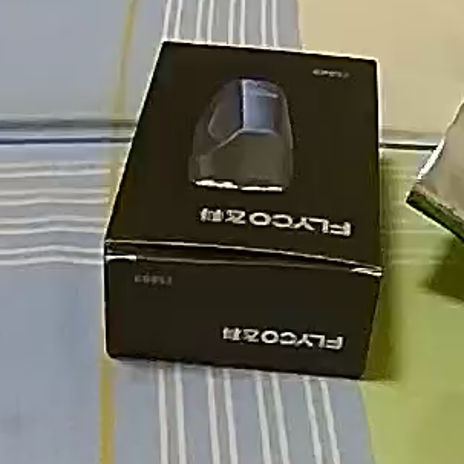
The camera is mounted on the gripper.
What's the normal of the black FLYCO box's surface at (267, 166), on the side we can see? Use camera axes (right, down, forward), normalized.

[0.06, -0.80, -0.59]

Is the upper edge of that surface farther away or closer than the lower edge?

Farther away

